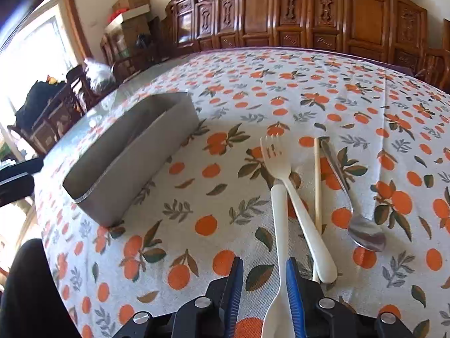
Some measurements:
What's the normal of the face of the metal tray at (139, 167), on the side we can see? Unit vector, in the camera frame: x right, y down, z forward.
(0.83, 0.22, -0.52)

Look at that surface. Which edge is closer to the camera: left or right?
The left edge

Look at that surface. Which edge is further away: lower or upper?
The lower edge

